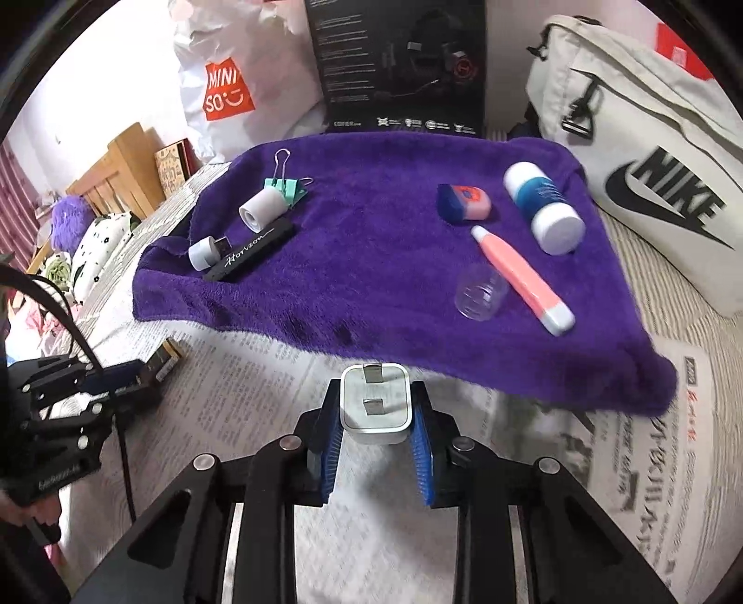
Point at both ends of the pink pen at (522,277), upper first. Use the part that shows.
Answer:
(474,226) and (567,331)
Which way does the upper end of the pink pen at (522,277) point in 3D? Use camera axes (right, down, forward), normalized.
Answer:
(-0.36, -0.71, 0.60)
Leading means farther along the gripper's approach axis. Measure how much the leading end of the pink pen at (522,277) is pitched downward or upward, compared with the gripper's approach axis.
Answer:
38° up
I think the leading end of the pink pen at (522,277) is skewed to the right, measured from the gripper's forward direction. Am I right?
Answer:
No
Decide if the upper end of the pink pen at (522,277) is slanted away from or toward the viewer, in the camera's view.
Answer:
Away
